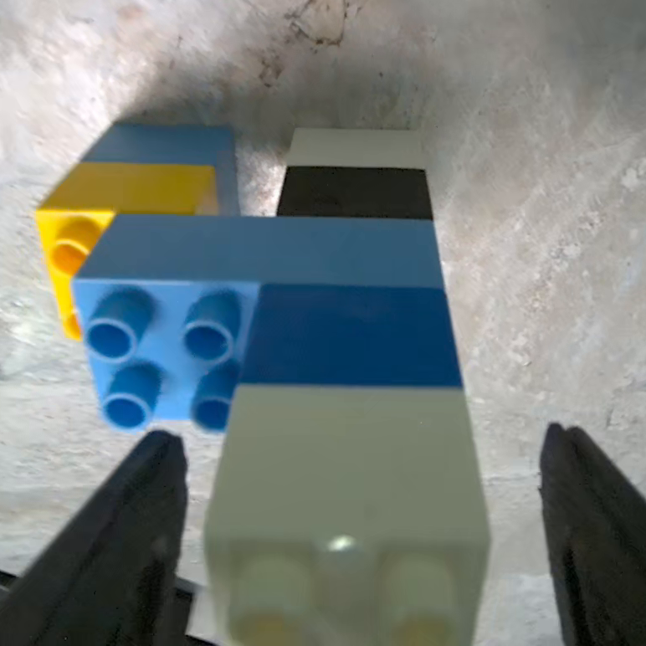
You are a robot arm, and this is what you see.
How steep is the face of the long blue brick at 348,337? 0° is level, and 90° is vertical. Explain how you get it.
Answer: Normal (right, down, forward): (0.03, -0.69, -0.72)
Up: (-0.01, 0.70, -0.71)
Result: 88 degrees
